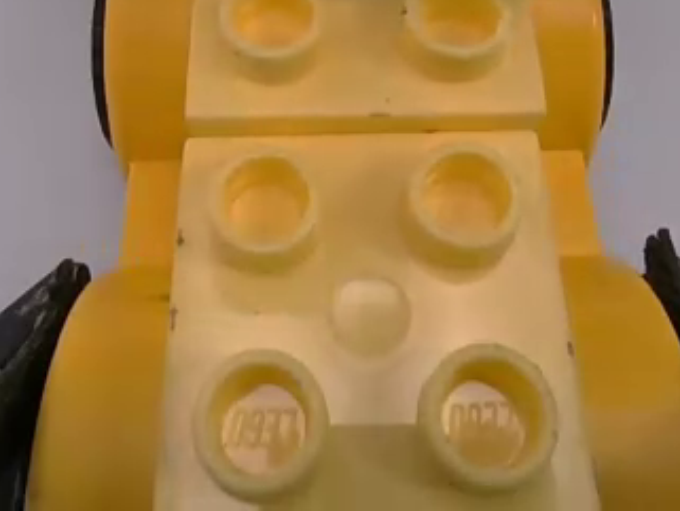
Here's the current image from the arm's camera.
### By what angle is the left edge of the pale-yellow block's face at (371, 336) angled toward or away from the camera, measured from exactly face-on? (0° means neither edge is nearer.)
3° toward

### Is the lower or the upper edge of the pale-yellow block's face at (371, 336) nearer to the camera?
lower

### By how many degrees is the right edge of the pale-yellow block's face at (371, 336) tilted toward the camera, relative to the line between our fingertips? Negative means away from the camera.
-1

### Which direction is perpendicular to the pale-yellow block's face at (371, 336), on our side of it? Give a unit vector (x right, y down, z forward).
(0.02, -0.27, -0.96)

